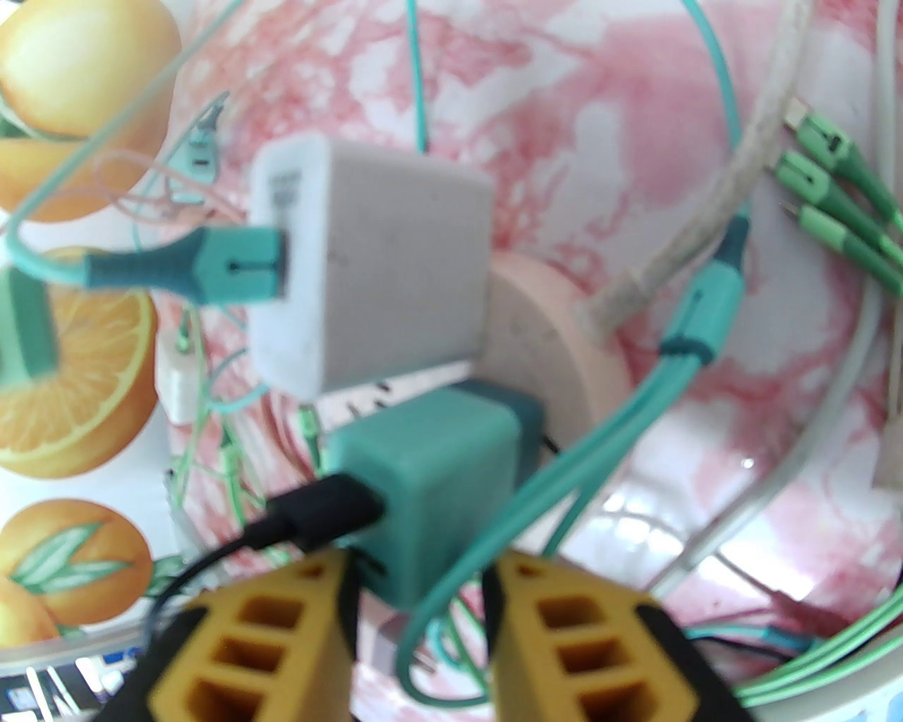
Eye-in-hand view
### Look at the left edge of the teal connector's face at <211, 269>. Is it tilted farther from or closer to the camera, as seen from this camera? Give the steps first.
Normal (right, down, forward): (0.76, 0.17, -0.62)
Result: Closer to the camera

